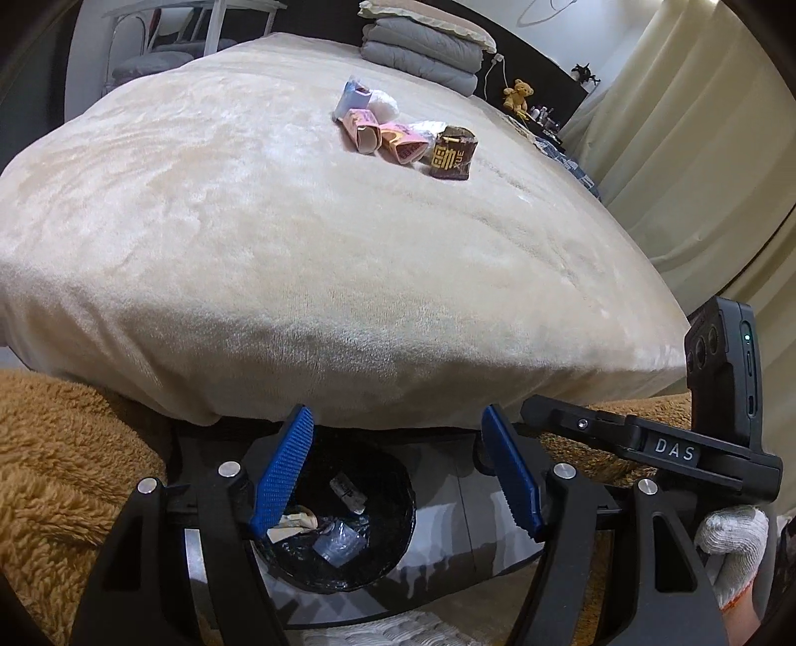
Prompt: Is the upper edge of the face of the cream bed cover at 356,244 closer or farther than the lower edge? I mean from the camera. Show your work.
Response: Normal (right, down, forward): x=0.41, y=-0.49, z=-0.77
Result: farther

